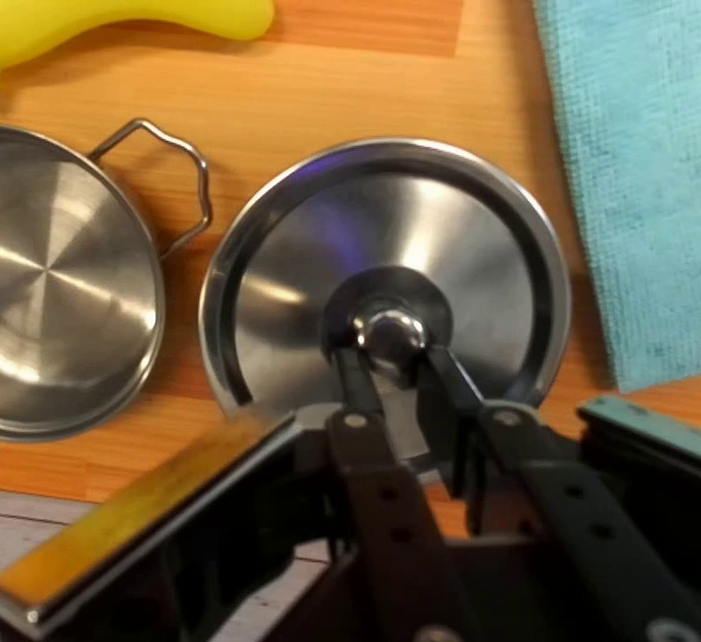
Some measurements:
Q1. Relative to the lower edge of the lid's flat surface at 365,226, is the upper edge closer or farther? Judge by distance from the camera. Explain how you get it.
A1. Normal (right, down, forward): (0.04, 0.31, -0.95)
Result: closer

